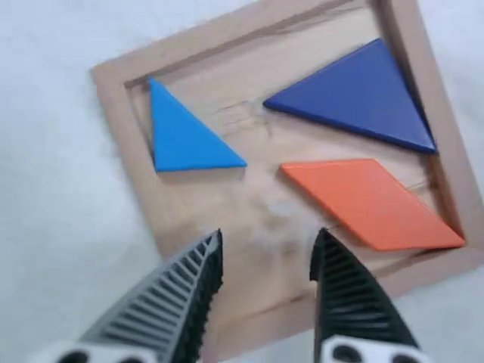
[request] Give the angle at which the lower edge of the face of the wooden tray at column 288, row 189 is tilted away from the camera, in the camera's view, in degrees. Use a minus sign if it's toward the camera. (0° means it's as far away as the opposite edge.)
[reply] 5
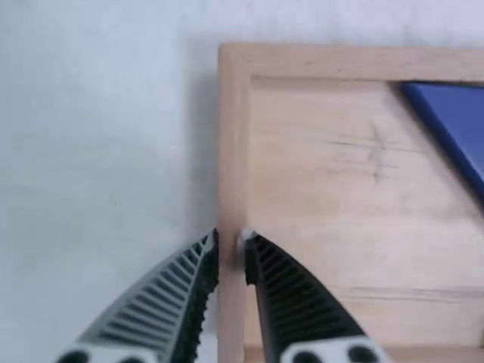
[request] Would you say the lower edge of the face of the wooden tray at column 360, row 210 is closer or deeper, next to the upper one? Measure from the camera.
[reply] Deeper
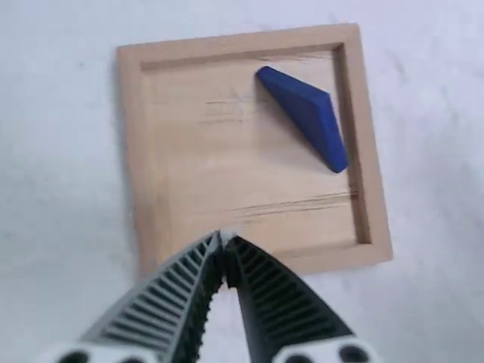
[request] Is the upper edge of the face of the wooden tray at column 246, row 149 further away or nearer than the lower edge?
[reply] Further away
